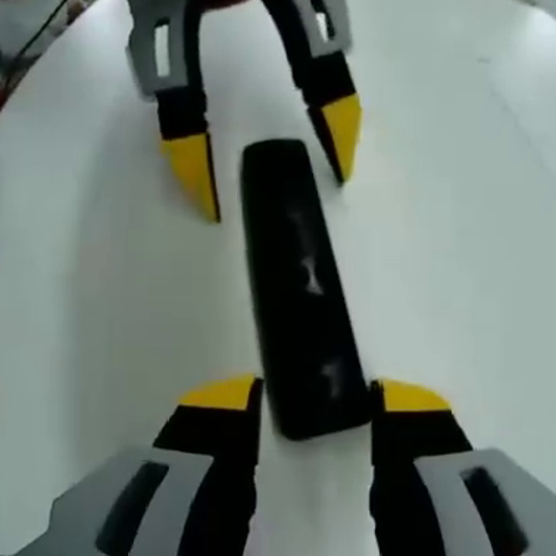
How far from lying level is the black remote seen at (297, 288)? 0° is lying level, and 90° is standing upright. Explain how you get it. Ends: upper (270, 140); lower (327, 435)
Axis, lower to upper (right, down, forward): [-0.15, -0.93, 0.35]
Up: [-0.05, -0.34, -0.94]
Result: 0°
